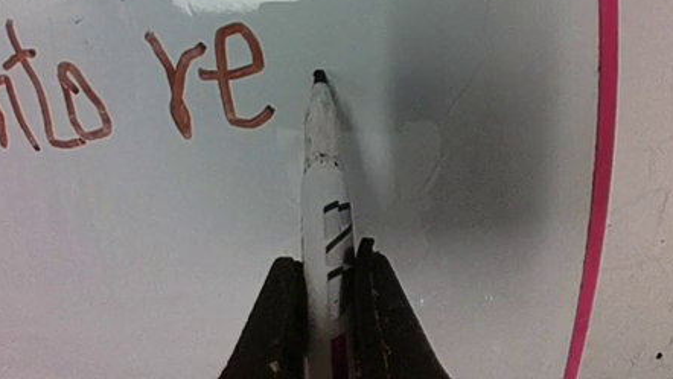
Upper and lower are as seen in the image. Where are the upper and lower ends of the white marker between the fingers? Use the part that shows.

x=322, y=70 and x=331, y=378

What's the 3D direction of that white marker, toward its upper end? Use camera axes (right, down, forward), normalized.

(-0.04, -0.63, 0.78)

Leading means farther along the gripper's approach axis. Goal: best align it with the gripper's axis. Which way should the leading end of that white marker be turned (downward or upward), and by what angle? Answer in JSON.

{"turn": "up", "degrees": 6}

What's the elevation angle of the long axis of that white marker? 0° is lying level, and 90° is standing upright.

27 degrees.

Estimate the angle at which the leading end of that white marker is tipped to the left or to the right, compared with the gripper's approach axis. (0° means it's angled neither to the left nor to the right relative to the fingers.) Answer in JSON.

{"direction": "left", "degrees": 1}

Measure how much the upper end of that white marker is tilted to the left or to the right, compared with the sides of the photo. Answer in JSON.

{"direction": "left", "degrees": 2}

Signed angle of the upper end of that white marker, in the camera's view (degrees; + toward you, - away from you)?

-53

